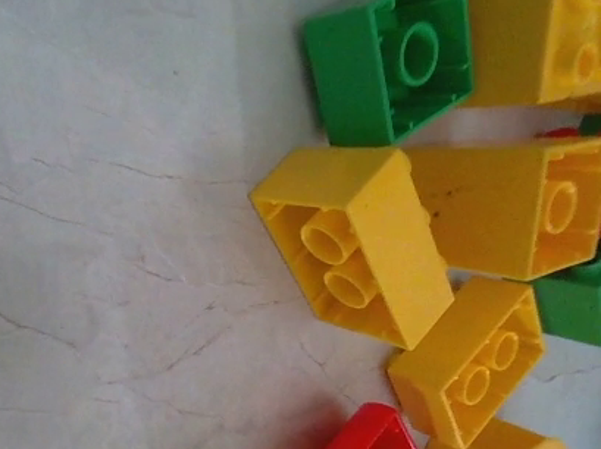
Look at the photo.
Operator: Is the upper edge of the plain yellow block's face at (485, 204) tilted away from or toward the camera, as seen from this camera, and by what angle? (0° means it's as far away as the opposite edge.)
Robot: toward the camera by 3 degrees
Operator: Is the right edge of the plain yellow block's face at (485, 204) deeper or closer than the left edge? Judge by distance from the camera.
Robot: closer
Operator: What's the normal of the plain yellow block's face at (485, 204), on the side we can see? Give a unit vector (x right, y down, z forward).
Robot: (-0.72, 0.07, -0.69)
